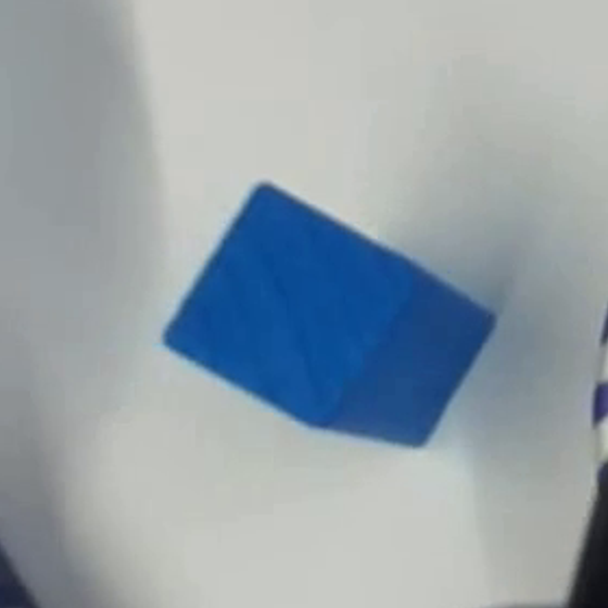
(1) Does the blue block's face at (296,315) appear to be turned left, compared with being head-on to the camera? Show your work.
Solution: Normal (right, down, forward): [-0.26, -0.14, -0.96]
Result: Yep.
